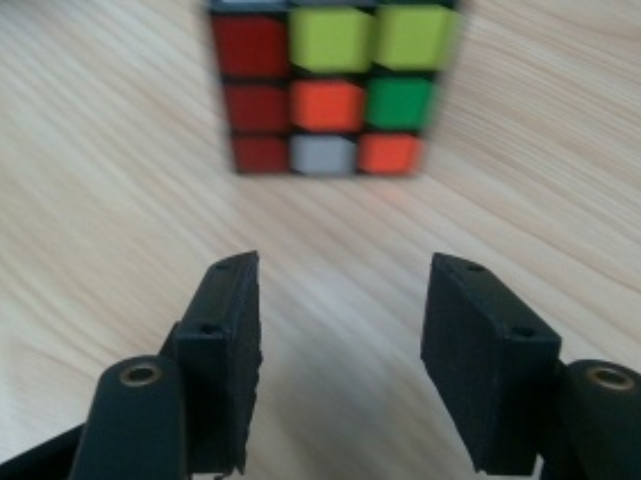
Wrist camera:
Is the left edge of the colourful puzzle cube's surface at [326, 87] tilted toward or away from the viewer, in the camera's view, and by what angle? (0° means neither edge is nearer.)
2° toward
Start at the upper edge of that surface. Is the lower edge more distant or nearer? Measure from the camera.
more distant
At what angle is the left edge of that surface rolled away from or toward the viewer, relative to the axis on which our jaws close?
0°
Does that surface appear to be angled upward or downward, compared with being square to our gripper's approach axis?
down
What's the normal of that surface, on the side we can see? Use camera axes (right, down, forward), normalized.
(0.02, 0.82, -0.57)
